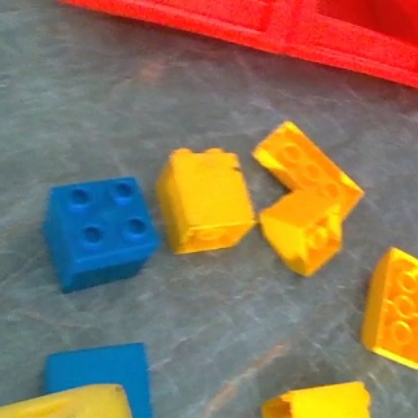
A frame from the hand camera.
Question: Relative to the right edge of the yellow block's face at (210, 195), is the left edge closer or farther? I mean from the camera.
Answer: Closer

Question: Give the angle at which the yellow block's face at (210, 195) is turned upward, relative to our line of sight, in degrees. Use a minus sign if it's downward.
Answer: 28

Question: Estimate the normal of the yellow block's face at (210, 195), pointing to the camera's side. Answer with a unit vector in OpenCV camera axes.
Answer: (0.28, -0.43, -0.86)

